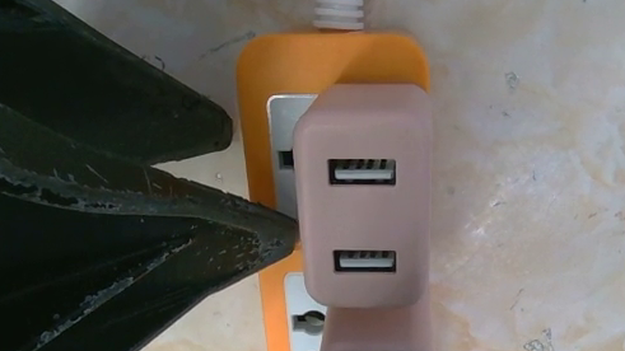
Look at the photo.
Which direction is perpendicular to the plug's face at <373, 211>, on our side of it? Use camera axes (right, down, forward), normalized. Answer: (-0.17, 0.23, -0.96)
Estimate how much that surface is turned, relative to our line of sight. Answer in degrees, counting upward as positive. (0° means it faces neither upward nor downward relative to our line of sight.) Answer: -17
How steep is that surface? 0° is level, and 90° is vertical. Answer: 2°
